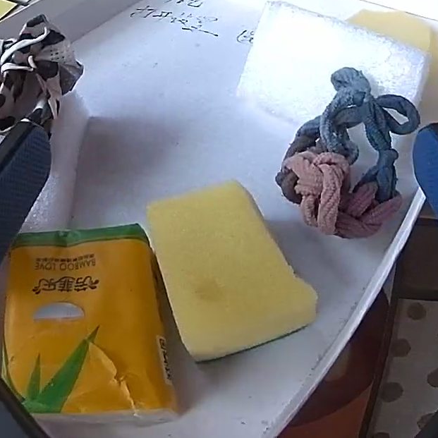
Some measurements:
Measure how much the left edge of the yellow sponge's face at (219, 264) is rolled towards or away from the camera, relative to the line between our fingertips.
Away by 6 degrees.
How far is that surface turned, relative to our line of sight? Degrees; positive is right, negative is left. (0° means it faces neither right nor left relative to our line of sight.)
-8
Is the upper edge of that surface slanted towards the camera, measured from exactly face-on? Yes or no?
No.
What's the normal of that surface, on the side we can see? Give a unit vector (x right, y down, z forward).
x=-0.12, y=-0.49, z=-0.86
